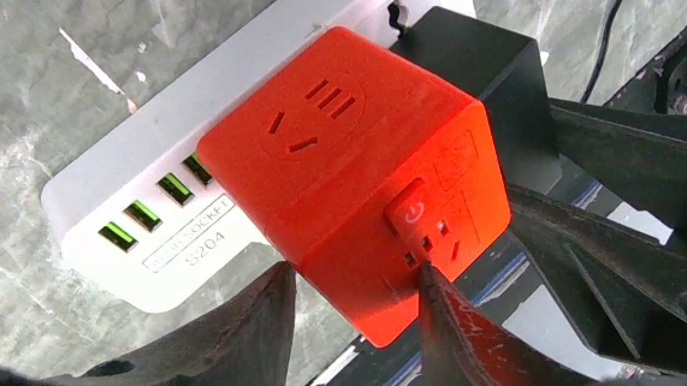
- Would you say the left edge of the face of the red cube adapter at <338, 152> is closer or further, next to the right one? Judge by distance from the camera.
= Further
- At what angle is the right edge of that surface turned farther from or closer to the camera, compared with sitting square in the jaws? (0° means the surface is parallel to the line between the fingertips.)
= Closer to the camera by 19°
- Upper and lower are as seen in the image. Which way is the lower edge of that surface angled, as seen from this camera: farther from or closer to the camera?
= Closer to the camera
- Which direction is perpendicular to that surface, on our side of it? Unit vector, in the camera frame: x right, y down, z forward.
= x=-0.38, y=-0.54, z=-0.76
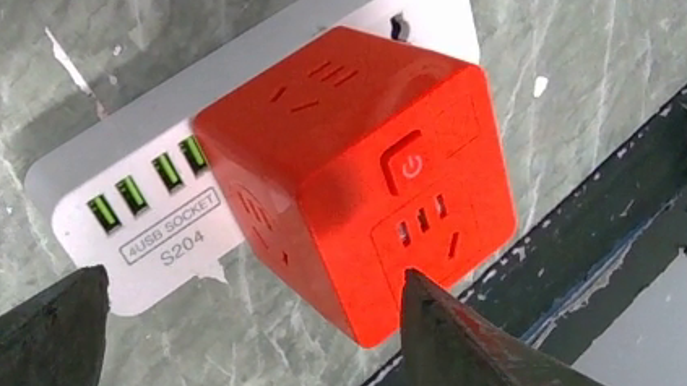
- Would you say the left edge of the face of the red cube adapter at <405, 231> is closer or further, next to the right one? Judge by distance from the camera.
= Closer
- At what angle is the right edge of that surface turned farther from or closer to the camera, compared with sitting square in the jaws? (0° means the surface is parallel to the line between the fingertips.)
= Farther from the camera by 30°
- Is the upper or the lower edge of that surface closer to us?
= The upper edge
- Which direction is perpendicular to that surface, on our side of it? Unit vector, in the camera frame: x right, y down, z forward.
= x=0.57, y=0.33, z=-0.75
